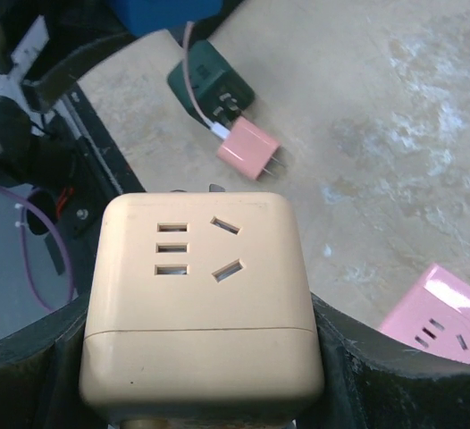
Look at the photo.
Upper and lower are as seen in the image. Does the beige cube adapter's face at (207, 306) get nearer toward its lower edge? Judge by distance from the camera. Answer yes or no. Yes
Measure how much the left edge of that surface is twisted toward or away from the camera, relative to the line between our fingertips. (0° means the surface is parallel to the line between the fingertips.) 2 degrees toward
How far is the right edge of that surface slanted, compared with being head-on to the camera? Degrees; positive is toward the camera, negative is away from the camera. -2
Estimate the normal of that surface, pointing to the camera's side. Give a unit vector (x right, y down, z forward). x=0.09, y=-0.57, z=-0.82
